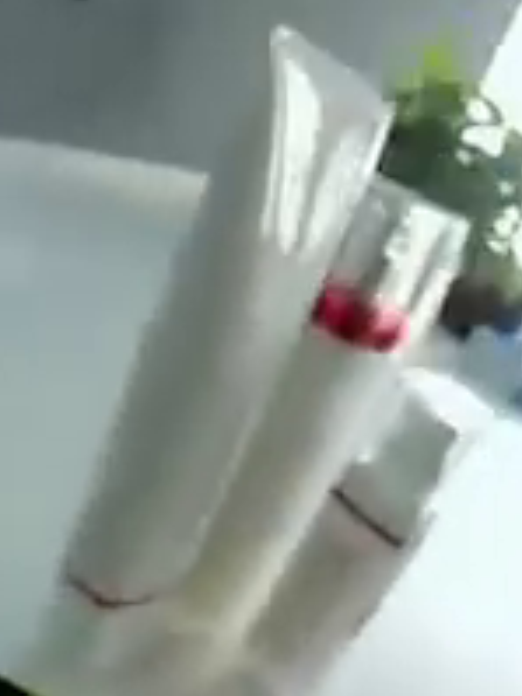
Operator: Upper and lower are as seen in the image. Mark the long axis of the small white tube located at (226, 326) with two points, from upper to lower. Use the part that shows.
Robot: (346, 54) and (103, 608)
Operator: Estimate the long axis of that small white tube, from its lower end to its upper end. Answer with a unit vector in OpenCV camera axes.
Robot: x=0.41, y=-0.88, z=-0.23
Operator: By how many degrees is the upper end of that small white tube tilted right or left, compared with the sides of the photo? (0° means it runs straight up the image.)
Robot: Right by 24 degrees
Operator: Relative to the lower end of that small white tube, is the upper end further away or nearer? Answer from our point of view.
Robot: Nearer
